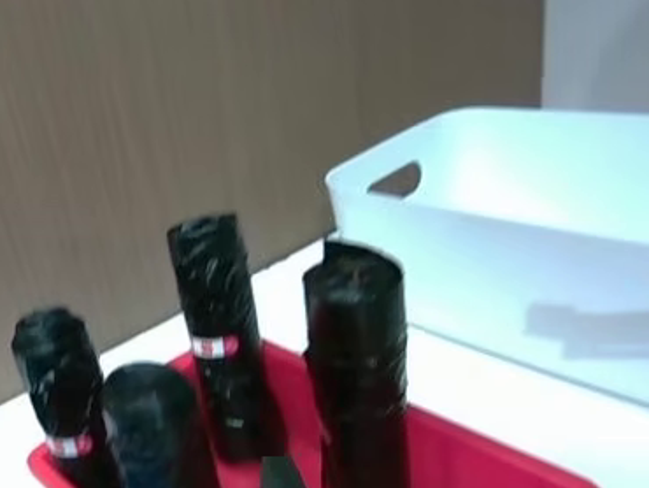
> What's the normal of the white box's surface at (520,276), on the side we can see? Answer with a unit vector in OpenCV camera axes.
x=-0.66, y=0.47, z=-0.59
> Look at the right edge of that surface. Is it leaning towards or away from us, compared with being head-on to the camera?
Towards.
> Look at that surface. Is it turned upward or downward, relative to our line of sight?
Down.
